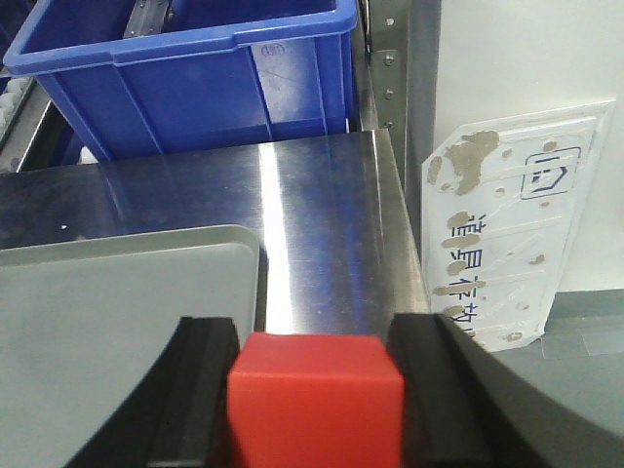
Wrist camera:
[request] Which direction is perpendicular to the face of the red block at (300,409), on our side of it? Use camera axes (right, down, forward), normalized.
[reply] (0.02, 0.15, -0.99)
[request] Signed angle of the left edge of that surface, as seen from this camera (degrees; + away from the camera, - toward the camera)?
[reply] 0
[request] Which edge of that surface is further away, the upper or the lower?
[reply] lower
